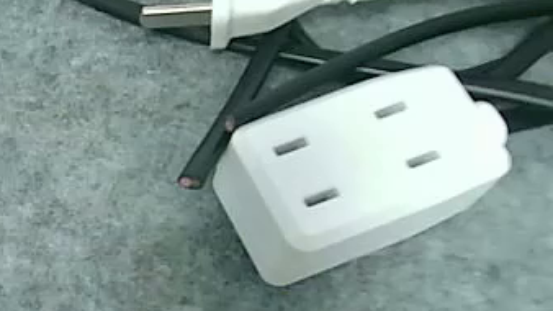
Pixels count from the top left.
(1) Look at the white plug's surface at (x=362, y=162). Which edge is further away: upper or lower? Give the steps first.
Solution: Normal (right, down, forward): [0.25, -0.52, -0.81]
Result: upper
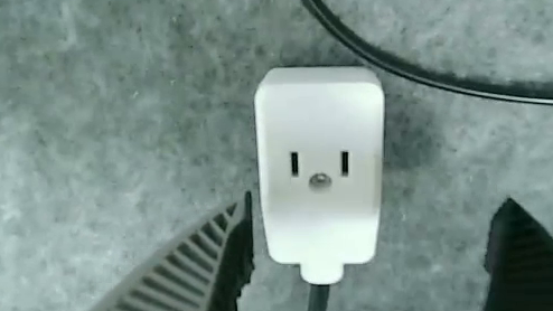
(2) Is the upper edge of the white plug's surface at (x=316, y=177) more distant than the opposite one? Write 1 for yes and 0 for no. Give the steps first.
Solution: Normal (right, down, forward): [-0.10, 0.41, -0.91]
Result: 0
